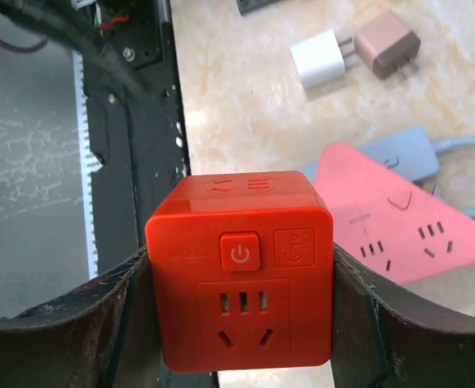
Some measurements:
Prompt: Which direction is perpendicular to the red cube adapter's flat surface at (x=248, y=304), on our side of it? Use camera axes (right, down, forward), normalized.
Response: x=-0.03, y=0.23, z=-0.97

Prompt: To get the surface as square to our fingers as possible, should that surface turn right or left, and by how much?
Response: Turn it 1° left

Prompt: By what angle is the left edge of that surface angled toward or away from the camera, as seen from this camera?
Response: 0°

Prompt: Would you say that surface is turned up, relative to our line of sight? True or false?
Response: False

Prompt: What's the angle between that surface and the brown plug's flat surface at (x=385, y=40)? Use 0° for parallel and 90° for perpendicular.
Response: 30°

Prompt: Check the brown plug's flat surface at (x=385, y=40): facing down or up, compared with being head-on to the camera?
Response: Up

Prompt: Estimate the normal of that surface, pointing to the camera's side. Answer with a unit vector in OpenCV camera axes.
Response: x=-0.35, y=-0.17, z=-0.92

